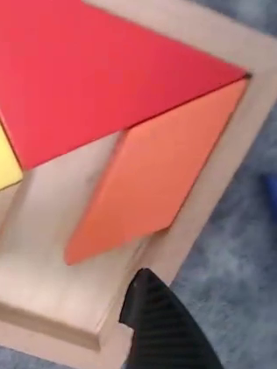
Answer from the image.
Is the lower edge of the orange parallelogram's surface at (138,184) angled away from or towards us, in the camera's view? Away from us.
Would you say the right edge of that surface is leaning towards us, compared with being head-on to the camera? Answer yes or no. No.
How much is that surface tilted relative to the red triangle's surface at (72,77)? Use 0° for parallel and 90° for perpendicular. 4°.
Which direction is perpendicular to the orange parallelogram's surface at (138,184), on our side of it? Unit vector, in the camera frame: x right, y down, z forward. (0.27, 0.30, -0.91)
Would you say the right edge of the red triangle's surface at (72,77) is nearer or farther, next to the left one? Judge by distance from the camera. Farther.
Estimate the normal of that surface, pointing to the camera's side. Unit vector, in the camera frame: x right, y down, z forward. (0.31, 0.24, -0.92)
